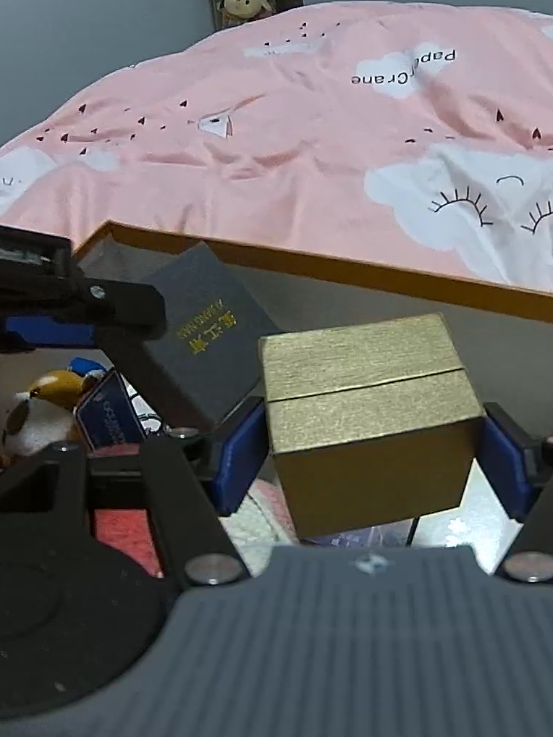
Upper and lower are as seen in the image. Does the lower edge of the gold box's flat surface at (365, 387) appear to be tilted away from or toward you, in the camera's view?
Toward
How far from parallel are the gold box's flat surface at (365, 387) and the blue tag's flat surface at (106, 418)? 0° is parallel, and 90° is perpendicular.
79°
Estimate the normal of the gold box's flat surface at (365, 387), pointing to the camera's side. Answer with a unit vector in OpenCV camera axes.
x=-0.16, y=-0.63, z=-0.76
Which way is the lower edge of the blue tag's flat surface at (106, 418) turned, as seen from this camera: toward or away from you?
Away
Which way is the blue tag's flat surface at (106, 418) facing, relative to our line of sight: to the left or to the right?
Right
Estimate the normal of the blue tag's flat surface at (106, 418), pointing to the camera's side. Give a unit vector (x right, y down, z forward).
x=0.86, y=0.09, z=-0.49
